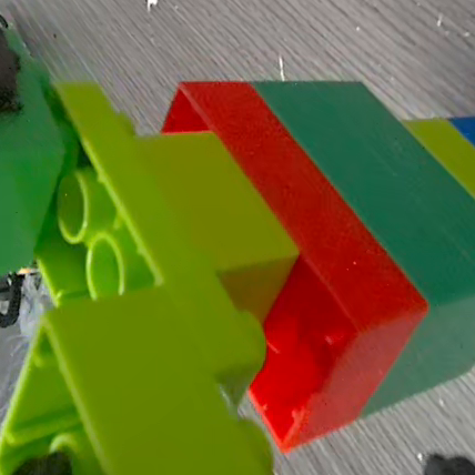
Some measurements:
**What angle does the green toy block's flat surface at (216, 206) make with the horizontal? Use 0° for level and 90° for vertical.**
86 degrees

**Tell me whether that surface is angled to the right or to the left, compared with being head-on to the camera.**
Right

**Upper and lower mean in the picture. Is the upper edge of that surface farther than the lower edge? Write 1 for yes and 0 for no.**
1

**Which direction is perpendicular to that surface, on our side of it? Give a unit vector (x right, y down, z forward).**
[0.33, -0.67, -0.67]

